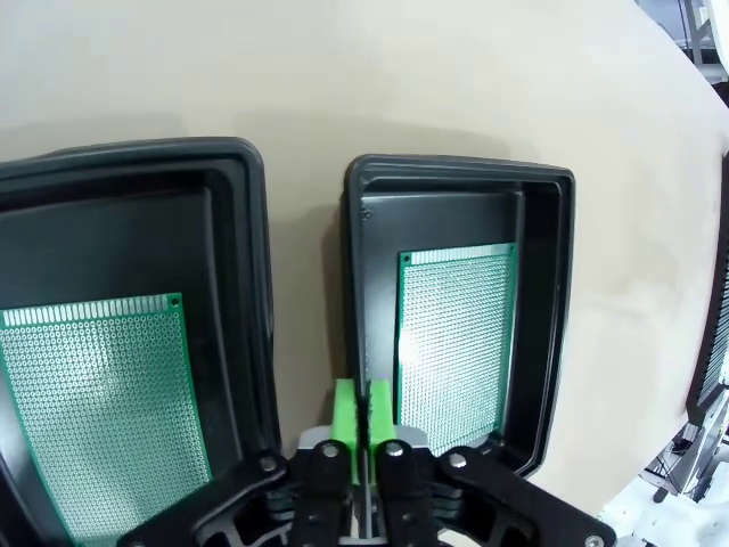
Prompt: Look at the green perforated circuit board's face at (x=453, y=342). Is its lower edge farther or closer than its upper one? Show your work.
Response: Normal (right, down, forward): [0.46, 0.19, -0.87]
Result: Farther.

